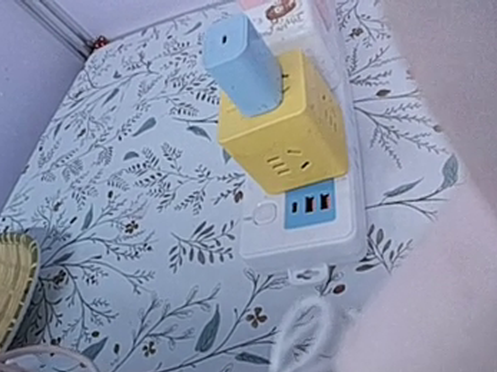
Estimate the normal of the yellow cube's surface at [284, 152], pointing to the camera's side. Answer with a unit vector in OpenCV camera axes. [-0.10, 0.76, -0.64]
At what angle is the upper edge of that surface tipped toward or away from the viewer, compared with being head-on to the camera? Toward by 46°
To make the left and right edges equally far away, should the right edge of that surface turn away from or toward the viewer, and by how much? Turn it away from the viewer by 4°
